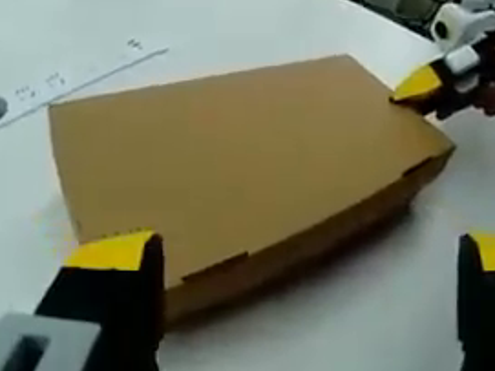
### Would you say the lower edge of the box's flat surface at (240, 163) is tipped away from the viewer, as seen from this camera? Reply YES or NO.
NO

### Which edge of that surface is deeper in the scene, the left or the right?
the right edge

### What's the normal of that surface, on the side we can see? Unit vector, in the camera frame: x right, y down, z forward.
[0.17, -0.62, -0.77]

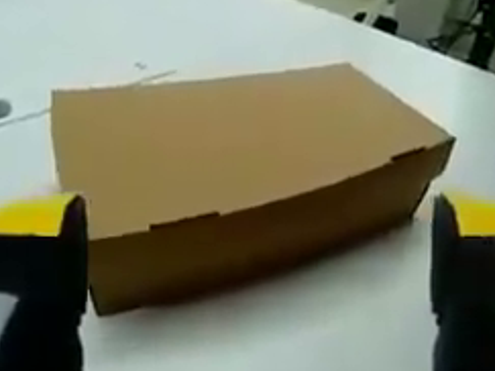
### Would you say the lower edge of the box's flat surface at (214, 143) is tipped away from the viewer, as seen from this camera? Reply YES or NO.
NO

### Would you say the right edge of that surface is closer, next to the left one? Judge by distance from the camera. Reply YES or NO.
NO

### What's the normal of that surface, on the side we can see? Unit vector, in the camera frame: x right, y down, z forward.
[0.14, -0.73, -0.67]

